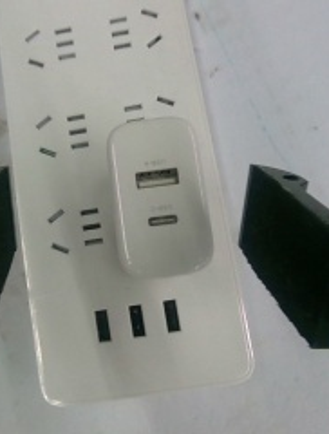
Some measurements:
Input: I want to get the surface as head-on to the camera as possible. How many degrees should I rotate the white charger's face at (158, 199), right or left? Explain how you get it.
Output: Normal (right, down, forward): x=0.09, y=-0.13, z=-0.99
Result: Turn it left by 4°
